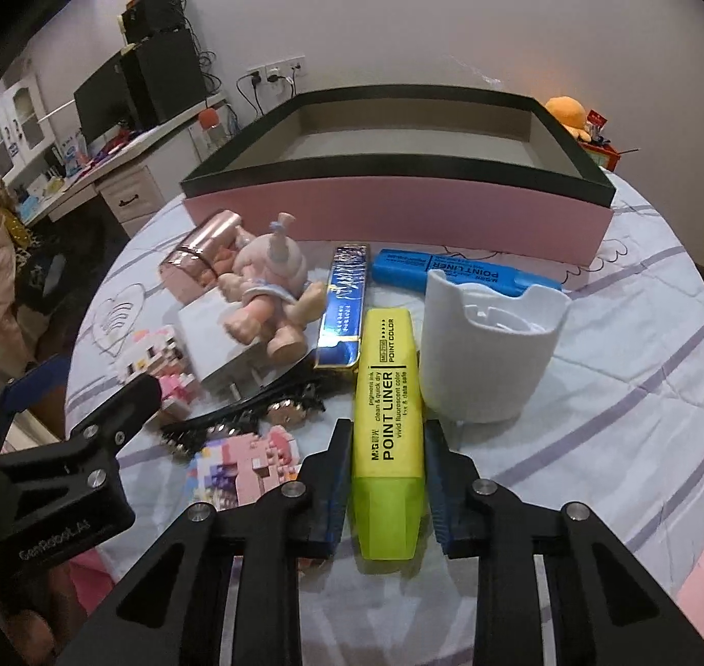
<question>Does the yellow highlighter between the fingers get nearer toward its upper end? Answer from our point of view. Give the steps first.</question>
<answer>Ends: upper (391, 308); lower (385, 560)
Axis, lower to upper (right, down, forward): (0.09, -0.80, 0.60)
Result: no</answer>
